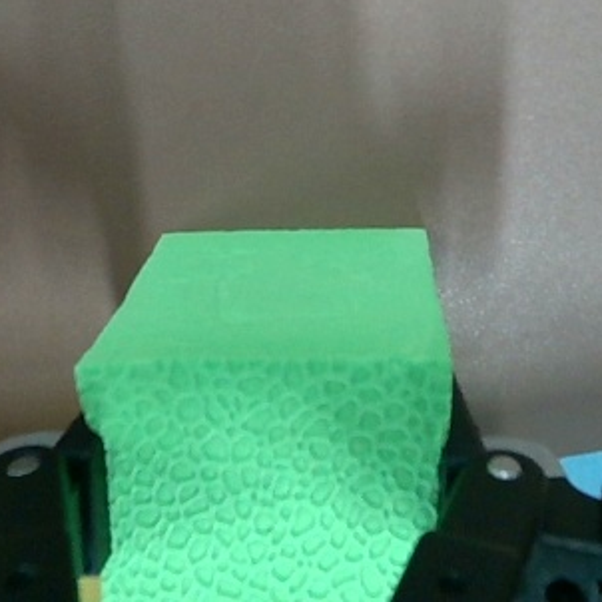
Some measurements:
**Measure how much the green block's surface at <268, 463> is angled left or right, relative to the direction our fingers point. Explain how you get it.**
Normal (right, down, forward): x=-0.08, y=0.35, z=-0.93
Fingers: x=0.04, y=-0.30, z=0.95
Result: left by 2°

